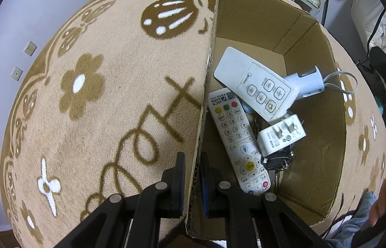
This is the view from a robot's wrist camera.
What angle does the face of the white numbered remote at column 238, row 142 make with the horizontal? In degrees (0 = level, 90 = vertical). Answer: 2°
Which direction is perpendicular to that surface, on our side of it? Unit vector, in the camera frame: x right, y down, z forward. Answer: x=0.00, y=-0.14, z=-0.99
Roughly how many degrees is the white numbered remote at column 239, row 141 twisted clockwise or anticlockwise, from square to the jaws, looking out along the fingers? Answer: anticlockwise by 23°
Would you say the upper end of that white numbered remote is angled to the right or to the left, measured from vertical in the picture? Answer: to the left
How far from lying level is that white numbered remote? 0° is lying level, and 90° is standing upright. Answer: 1°
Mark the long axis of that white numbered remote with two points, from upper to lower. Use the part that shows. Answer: column 218, row 89 and column 257, row 195
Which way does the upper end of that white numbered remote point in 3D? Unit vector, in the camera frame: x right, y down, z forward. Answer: x=-0.35, y=-0.93, z=0.14
